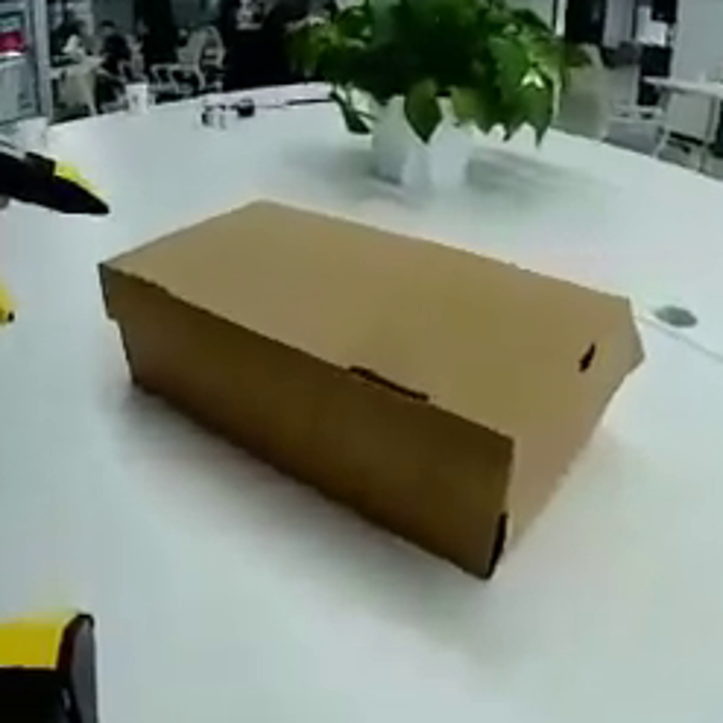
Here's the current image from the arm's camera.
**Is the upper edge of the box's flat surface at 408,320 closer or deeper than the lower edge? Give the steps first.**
Normal (right, down, forward): [-0.02, -0.85, -0.53]
Result: Deeper.

